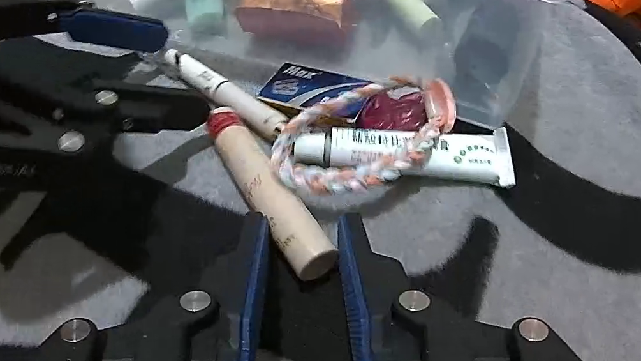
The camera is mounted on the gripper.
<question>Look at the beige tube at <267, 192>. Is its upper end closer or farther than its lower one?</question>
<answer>farther</answer>
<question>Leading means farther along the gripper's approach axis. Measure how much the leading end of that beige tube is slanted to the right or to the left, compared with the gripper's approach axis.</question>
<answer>left by 33°</answer>
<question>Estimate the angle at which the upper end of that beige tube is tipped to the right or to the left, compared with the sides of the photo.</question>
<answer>left by 34°</answer>
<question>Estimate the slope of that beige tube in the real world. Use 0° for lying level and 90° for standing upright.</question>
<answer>4°</answer>
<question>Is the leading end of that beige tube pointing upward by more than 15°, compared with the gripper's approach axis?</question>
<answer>yes</answer>
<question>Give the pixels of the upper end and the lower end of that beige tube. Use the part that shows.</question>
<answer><213, 110> and <324, 274></answer>
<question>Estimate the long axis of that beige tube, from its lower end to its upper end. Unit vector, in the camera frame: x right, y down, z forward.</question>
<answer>(-0.53, -0.65, 0.55)</answer>
